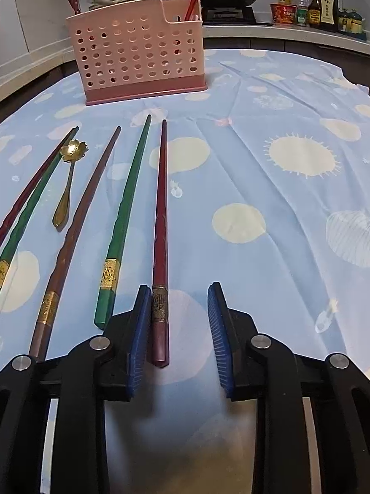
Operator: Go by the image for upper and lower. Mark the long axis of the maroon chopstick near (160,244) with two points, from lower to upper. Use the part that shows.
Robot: (160,368) and (164,119)
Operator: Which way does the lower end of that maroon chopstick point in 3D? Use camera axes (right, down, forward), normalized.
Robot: x=0.05, y=0.77, z=-0.63
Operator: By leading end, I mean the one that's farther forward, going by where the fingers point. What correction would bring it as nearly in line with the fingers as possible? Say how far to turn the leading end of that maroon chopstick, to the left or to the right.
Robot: turn it 3° to the right
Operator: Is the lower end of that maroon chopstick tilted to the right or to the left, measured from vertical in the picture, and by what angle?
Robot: 1° to the left
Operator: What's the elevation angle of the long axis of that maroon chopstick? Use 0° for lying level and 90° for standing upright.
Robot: 1°
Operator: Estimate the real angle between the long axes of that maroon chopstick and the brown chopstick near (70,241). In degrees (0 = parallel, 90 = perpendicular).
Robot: 3°
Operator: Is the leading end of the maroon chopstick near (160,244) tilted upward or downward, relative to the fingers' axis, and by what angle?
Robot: 32° upward
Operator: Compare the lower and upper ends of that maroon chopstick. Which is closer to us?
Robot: the lower end
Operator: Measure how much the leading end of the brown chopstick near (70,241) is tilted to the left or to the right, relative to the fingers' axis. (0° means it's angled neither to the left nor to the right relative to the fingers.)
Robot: 1° to the right
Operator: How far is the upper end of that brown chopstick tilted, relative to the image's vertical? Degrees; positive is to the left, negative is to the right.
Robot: -20
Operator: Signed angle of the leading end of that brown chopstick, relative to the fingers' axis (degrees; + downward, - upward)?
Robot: -32
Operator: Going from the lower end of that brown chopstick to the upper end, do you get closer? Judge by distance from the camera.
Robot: no
